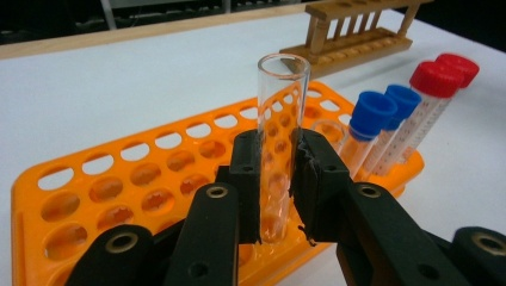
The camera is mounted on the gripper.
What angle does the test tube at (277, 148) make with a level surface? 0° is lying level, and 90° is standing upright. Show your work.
Ends: upper (282, 54); lower (271, 242)
Axis, lower to upper (right, down, forward): (0.01, -0.88, -0.47)
Up: (0.08, -0.70, -0.70)
Result: 73 degrees
